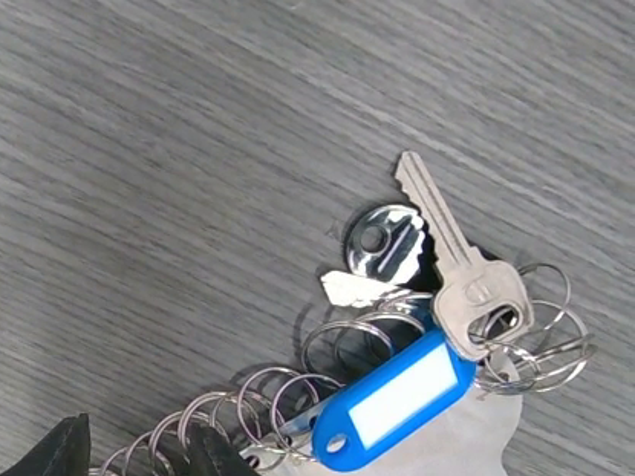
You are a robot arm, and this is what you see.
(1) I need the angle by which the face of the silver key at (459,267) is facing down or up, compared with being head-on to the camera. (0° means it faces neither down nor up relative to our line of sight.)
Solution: Up by 14°
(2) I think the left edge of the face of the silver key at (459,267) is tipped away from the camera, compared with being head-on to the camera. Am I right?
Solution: No
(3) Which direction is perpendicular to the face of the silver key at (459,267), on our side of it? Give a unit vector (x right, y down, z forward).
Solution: [0.31, -0.26, -0.92]
